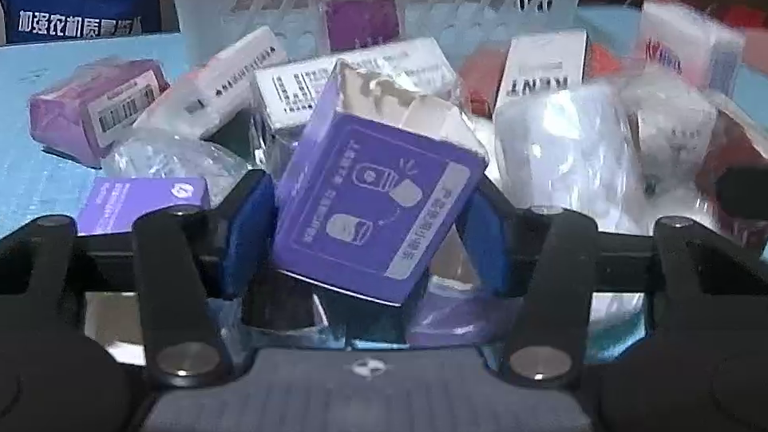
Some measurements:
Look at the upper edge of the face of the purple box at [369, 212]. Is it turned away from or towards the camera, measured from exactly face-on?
towards the camera

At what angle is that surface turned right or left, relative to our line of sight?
left by 2 degrees

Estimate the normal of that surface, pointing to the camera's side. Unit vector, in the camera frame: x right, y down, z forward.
(-0.01, 0.41, -0.91)

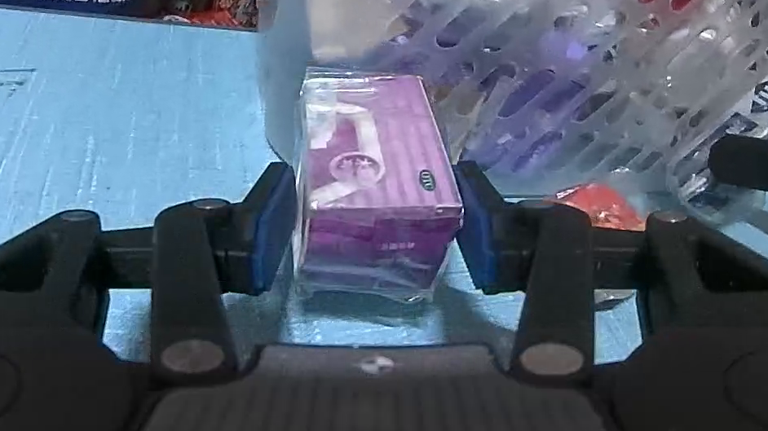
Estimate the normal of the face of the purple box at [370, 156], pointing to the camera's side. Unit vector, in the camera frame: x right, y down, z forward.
(0.06, -0.67, -0.74)

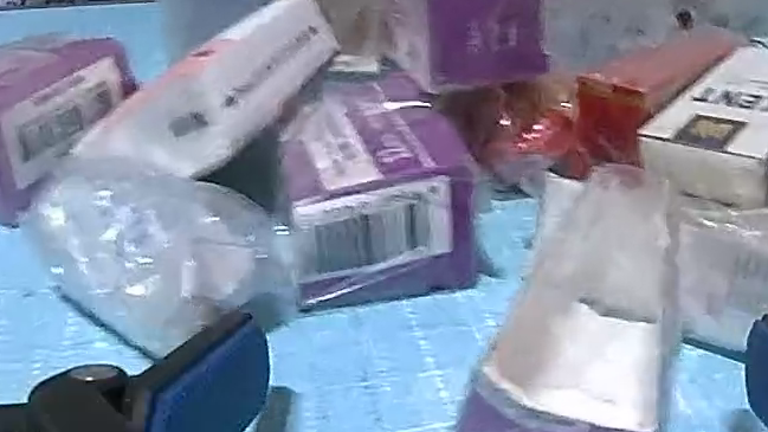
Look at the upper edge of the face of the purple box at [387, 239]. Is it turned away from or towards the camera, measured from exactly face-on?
towards the camera

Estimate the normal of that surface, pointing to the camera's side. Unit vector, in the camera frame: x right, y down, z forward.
(0.33, 0.44, -0.83)

